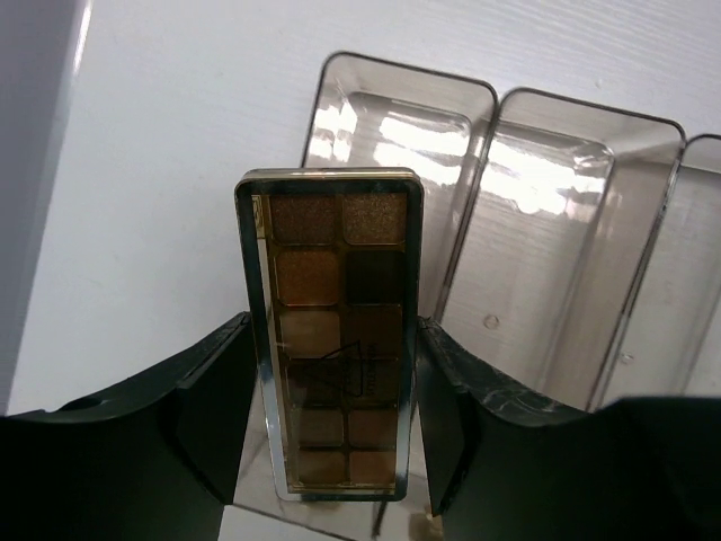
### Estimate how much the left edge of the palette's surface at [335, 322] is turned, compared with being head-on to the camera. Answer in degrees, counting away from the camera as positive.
4

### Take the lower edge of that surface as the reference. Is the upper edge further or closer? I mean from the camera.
Closer.

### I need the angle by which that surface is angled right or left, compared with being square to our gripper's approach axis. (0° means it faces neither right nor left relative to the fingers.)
1° left.

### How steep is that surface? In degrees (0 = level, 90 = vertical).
19°.

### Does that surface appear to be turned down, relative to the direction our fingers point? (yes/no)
No.

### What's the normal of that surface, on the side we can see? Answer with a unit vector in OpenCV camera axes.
[0.00, 0.44, -0.90]

